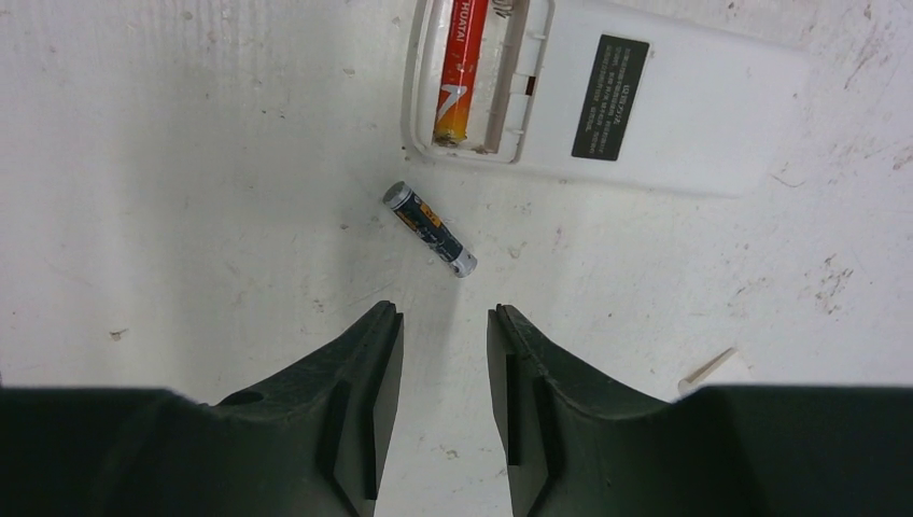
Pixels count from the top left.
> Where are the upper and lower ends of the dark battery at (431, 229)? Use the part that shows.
(390, 187) and (471, 271)
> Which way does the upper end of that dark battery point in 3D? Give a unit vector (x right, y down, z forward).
x=-0.62, y=-0.64, z=-0.45
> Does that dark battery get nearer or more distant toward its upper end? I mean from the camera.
Nearer
